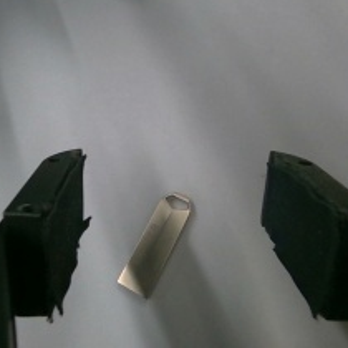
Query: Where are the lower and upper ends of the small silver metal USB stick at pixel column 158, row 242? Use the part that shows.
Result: column 134, row 293 and column 180, row 194
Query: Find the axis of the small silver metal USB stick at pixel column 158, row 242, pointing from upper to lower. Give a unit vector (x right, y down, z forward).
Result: [-0.41, 0.85, -0.34]
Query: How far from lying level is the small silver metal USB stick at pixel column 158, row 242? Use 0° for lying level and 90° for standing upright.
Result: 2 degrees
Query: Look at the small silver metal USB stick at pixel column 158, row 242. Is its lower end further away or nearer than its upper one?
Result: nearer
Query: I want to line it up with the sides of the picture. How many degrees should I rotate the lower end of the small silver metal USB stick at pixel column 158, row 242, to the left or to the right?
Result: turn it right by 25 degrees
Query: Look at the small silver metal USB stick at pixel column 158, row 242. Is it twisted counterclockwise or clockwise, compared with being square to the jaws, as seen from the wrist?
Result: CW
